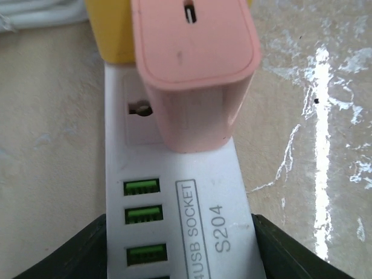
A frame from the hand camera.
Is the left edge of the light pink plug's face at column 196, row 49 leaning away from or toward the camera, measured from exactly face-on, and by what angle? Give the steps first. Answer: Normal (right, down, forward): x=0.00, y=-0.35, z=-0.94
Result: toward by 2°
